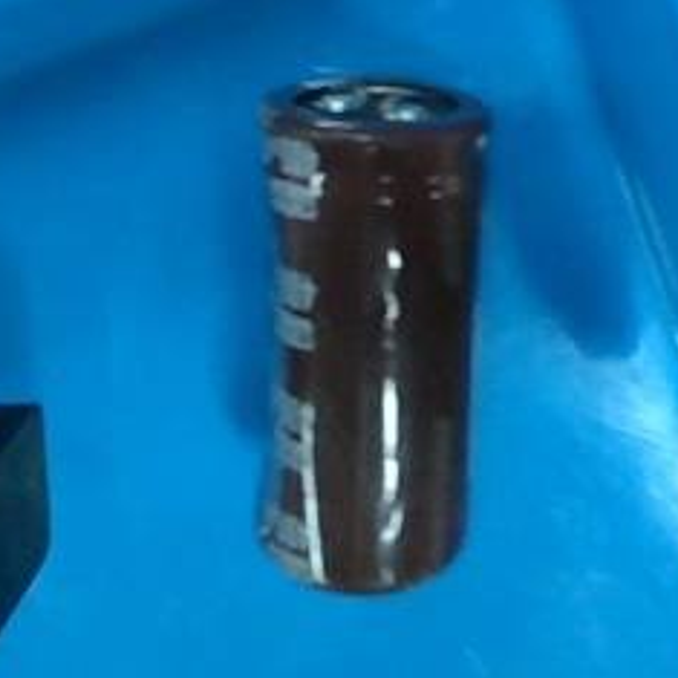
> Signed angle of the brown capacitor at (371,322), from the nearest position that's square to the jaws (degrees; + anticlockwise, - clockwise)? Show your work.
Ends: lower (358,590); upper (382,79)
Axis, upper to lower (right, down, forward): (-0.03, 0.90, 0.43)
Fingers: (0.09, -0.33, 0.94)
Result: -4
